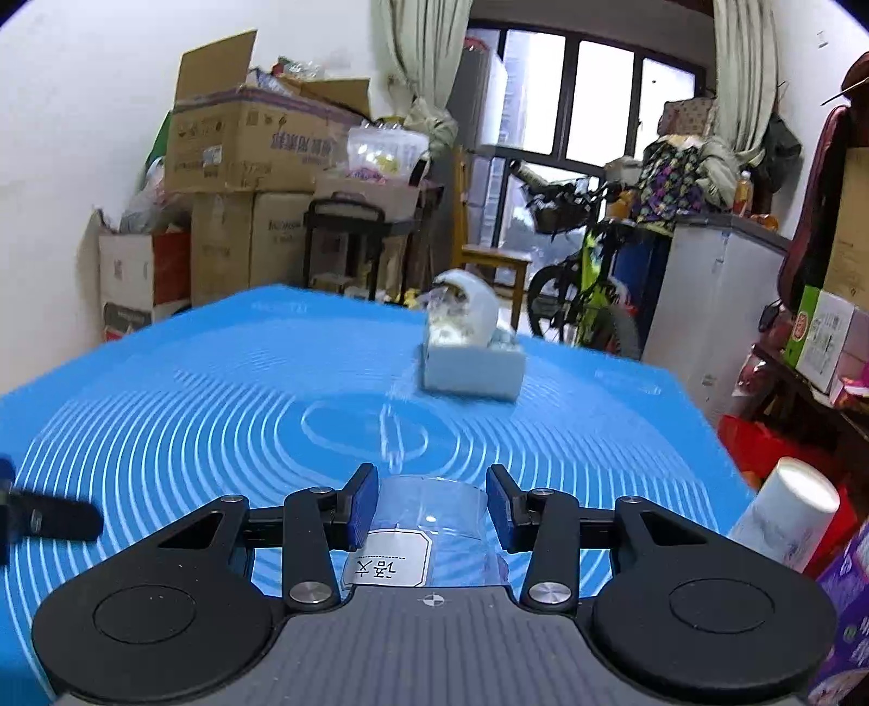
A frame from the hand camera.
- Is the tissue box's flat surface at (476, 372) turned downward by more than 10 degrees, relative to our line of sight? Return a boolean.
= True
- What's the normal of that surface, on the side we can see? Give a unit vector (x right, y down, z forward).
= (0.03, 0.32, -0.95)
